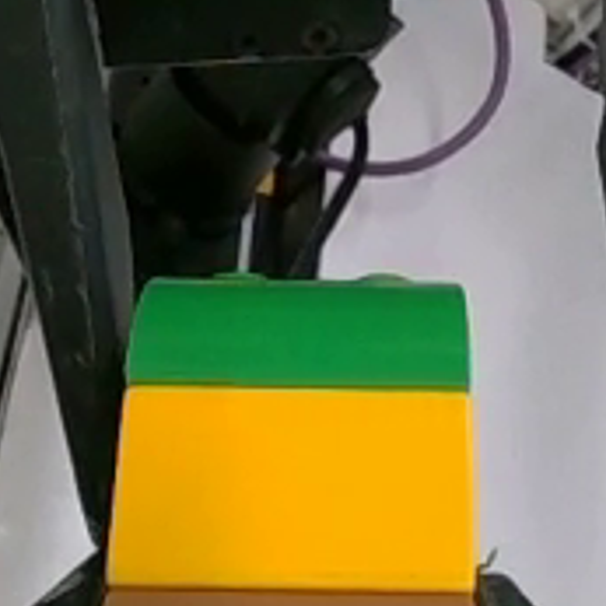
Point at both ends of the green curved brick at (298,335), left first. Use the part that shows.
(127,331) and (468,339)
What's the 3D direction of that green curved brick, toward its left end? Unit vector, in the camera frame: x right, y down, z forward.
x=-1.00, y=-0.02, z=0.06
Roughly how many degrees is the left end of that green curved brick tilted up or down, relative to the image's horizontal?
1 deg up.
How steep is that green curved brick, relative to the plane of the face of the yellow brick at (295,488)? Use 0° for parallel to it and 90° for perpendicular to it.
0 deg.
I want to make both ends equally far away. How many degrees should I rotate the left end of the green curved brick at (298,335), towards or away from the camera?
Turn it 3 deg towards the camera.
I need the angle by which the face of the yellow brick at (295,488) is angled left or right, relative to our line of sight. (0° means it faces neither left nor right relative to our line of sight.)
2 deg left.
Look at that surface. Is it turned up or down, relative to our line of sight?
Up.
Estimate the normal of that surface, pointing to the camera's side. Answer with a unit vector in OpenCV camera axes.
x=-0.03, y=-0.53, z=-0.85
